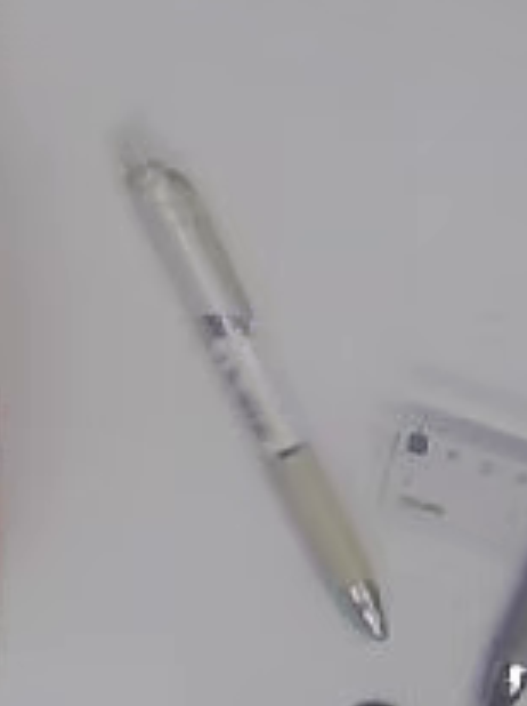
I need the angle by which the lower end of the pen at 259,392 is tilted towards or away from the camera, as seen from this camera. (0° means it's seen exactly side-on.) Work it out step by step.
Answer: Ends: lower 380,641; upper 142,148
Axis, upper to lower (right, down, forward): (0.43, 0.90, -0.01)
Result: 1° away
